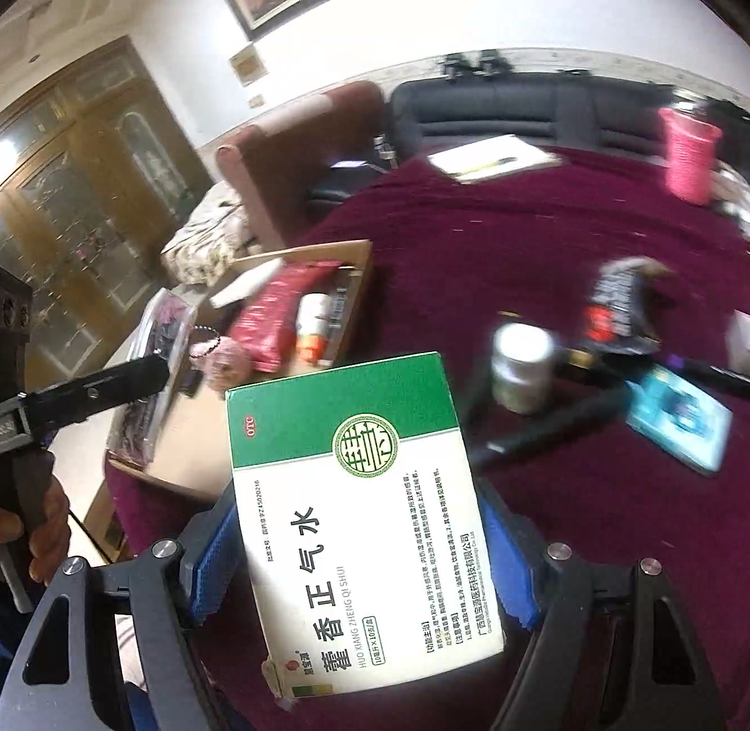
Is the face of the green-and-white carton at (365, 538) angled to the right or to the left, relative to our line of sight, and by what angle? right by 3°
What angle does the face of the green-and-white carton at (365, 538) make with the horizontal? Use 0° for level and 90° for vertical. 27°
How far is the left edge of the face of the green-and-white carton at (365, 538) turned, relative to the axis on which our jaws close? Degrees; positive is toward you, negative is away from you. 2
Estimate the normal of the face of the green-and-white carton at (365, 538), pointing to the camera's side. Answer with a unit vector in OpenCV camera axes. (0.07, -0.40, -0.91)
